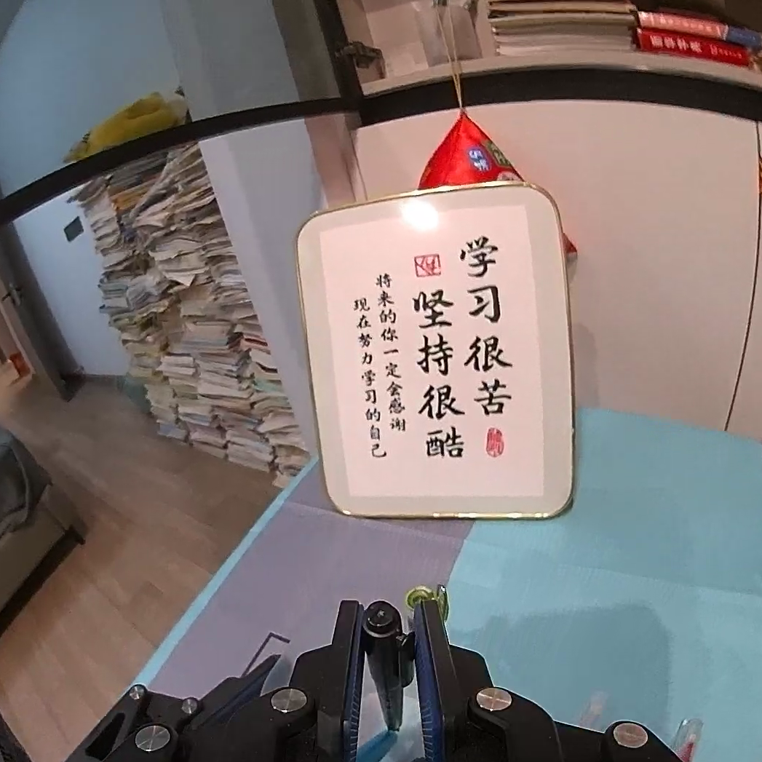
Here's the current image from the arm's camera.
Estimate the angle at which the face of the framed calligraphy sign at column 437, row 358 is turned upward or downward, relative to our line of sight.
3° down
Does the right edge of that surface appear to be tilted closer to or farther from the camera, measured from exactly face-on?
Closer
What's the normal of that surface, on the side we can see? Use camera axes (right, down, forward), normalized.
x=-0.29, y=0.10, z=-0.95
